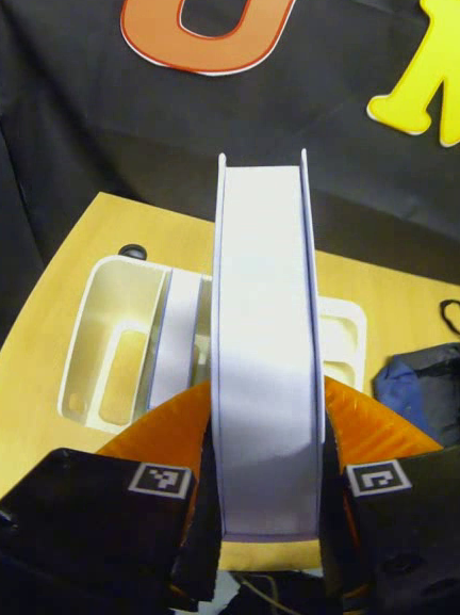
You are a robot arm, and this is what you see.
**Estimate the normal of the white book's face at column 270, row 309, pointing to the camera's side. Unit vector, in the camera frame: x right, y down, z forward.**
(-0.10, -0.17, -0.98)

